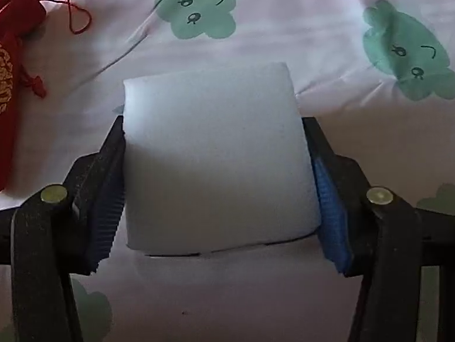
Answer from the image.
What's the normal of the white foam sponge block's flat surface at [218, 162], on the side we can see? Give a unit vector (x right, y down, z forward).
(-0.05, -0.28, -0.96)
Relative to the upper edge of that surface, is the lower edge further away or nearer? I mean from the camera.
nearer
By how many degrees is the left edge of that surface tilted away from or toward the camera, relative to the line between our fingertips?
5° away
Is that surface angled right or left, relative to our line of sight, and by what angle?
5° left
